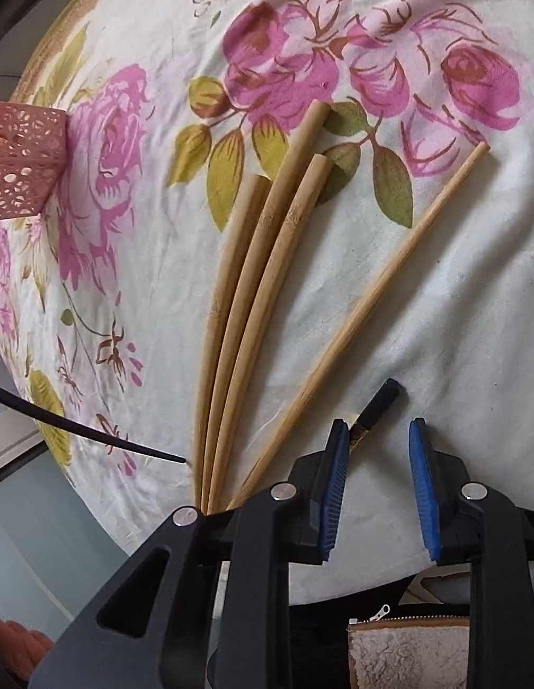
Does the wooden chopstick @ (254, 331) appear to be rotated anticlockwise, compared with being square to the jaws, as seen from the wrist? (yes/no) No.
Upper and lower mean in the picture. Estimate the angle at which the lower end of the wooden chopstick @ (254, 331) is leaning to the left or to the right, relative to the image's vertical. To the left by 18 deg.
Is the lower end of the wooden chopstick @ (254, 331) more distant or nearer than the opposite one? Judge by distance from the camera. More distant.
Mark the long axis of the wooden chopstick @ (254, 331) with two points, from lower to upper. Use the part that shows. (211, 514) and (325, 156)
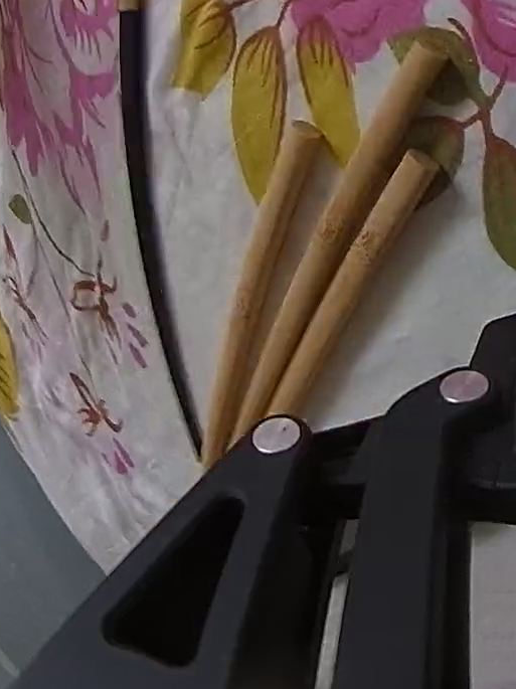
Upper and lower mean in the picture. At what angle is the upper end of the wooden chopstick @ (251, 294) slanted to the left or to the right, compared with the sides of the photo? To the right by 15 deg.
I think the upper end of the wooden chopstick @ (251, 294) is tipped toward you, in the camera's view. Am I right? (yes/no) Yes.
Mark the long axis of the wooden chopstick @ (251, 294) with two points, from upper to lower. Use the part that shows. (307, 122) and (213, 470)
